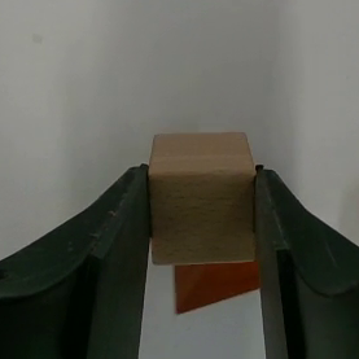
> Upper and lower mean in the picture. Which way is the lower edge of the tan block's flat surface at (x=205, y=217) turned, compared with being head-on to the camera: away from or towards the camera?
Away from the camera.
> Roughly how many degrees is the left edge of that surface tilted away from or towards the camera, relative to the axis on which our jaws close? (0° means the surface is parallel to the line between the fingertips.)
3° towards the camera.
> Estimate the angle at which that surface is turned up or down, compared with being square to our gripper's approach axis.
28° up.
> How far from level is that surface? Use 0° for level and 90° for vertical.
3°.
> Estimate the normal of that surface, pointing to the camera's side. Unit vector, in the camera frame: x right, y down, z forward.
x=-0.02, y=0.48, z=-0.87
